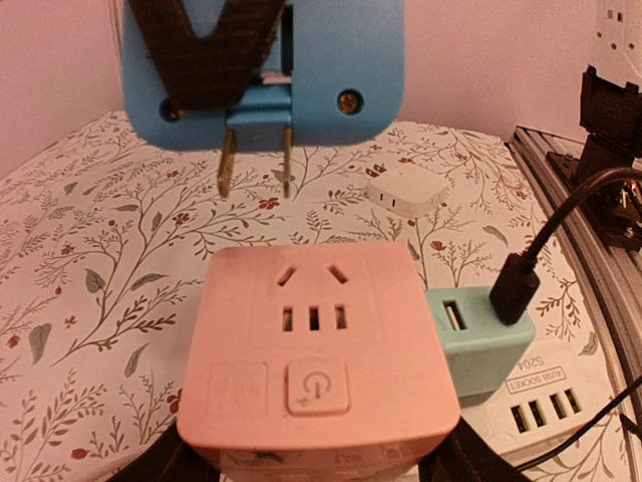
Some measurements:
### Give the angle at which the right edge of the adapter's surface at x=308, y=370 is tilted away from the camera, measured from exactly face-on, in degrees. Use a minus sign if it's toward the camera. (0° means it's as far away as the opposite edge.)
-2

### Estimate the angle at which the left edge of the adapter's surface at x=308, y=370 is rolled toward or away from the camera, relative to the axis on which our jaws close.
away from the camera by 1°

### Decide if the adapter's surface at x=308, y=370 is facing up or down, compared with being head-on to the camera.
up

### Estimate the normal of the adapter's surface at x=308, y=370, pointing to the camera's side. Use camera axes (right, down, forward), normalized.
[-0.01, -0.75, -0.66]

